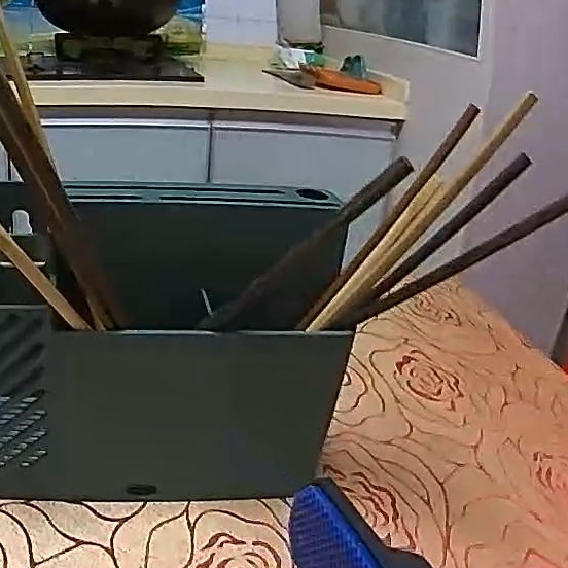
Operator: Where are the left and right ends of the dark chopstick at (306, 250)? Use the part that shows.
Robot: (202, 338) and (407, 159)
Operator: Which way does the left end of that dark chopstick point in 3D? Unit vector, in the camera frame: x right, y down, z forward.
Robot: [-0.71, 0.58, 0.41]
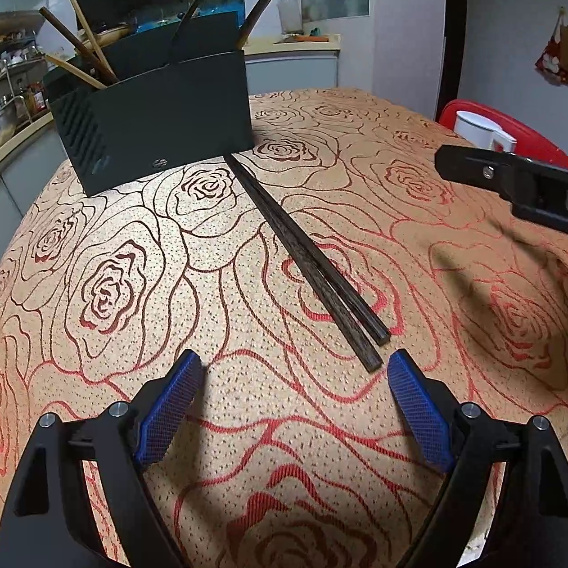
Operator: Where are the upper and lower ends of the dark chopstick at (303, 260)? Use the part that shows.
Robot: (225, 154) and (377, 368)
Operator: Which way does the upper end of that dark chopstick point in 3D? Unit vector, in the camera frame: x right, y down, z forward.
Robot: [-0.40, -0.68, 0.61]
